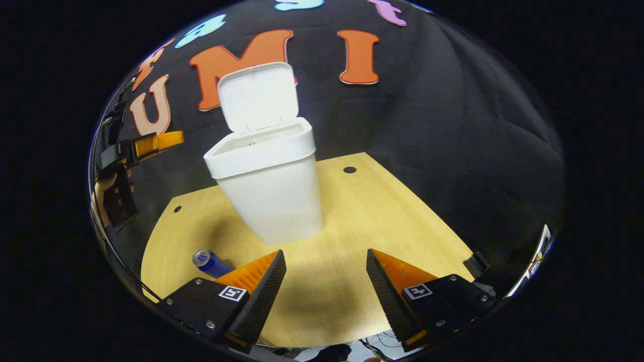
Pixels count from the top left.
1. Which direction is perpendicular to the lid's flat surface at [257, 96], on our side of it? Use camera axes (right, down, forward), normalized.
x=0.26, y=0.56, z=-0.79
